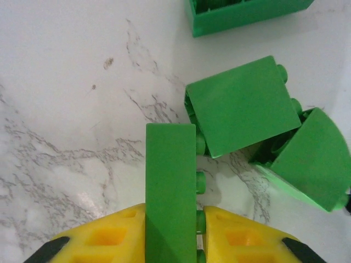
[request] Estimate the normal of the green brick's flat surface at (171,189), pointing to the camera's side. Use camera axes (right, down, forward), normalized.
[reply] x=0.04, y=-0.12, z=-0.99
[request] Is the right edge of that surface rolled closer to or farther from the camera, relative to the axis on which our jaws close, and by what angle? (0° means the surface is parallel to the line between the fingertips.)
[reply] farther from the camera by 3°
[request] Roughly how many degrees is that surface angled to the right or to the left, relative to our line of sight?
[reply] to the right by 2°
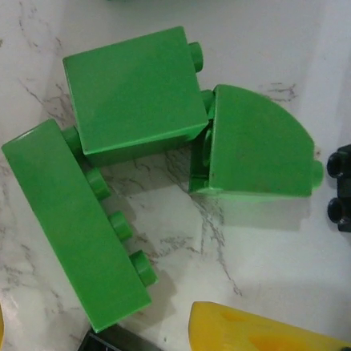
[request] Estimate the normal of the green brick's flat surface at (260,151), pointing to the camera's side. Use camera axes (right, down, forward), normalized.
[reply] x=0.14, y=-0.12, z=-0.98
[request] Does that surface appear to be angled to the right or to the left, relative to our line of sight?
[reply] to the right
